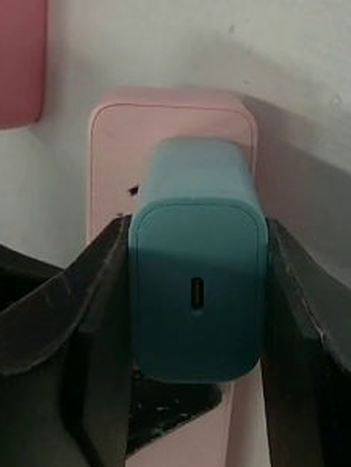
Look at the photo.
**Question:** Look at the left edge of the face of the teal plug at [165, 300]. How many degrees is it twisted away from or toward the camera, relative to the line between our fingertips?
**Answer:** away from the camera by 1 degree

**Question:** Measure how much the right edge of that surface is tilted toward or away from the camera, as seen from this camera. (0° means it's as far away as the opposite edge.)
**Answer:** toward the camera by 5 degrees

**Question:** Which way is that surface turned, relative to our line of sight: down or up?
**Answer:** down

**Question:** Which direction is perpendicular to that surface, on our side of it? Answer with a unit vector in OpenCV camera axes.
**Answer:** [-0.06, 0.34, -0.94]

